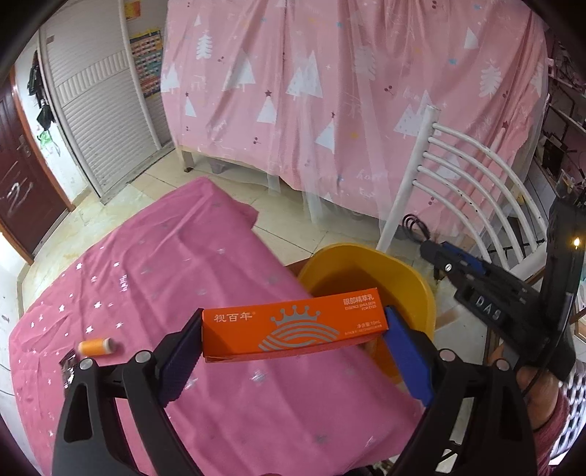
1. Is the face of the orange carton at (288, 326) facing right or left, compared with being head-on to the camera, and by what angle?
2 degrees right
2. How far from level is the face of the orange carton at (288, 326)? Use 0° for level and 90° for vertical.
5 degrees
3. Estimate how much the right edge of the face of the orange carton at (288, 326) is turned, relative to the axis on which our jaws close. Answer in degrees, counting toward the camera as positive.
-2
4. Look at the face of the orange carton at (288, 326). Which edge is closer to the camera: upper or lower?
the lower edge
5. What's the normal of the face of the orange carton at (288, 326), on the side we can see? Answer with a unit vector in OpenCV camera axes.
(0.05, -0.57, -0.82)
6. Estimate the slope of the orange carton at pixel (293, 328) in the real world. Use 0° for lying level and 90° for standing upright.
4 degrees
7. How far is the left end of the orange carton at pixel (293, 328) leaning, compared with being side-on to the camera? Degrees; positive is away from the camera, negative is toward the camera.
-6
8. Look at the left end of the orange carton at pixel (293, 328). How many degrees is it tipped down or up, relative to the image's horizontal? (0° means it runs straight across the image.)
9 degrees down
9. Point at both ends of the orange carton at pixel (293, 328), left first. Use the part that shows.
(200, 339) and (385, 309)
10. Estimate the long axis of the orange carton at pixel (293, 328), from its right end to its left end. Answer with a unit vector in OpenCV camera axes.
(-0.98, 0.11, -0.14)
